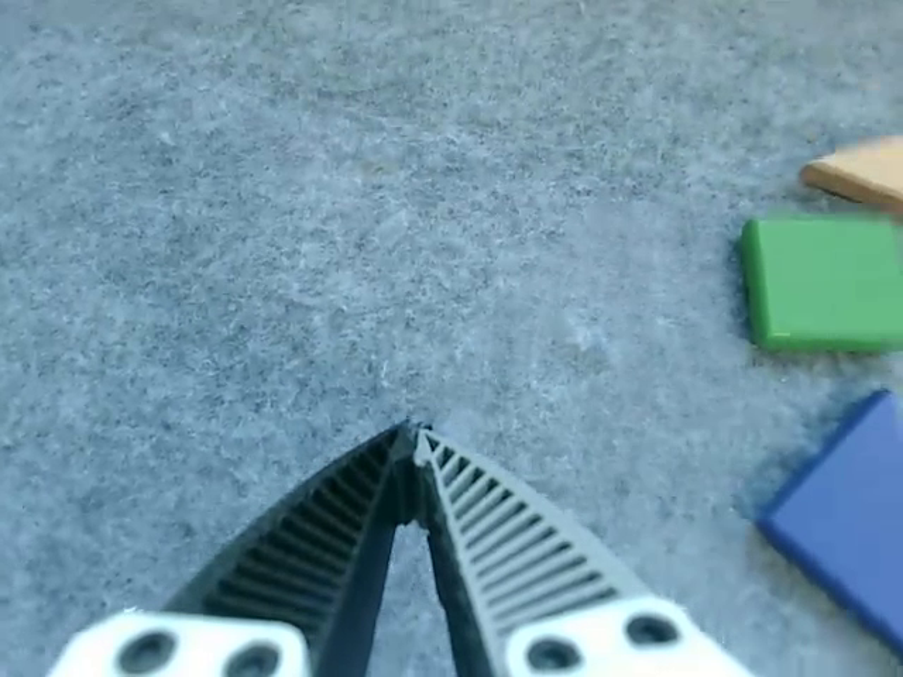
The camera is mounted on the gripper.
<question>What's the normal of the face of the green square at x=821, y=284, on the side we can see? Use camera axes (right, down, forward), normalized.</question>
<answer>(-0.07, -0.35, -0.94)</answer>
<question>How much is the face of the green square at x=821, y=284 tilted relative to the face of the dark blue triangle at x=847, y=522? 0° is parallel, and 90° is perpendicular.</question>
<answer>0°</answer>
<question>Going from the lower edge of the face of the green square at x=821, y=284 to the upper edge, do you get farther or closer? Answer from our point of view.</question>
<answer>farther</answer>
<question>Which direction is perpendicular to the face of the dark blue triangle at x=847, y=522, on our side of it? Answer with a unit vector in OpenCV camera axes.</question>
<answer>(-0.07, -0.35, -0.93)</answer>
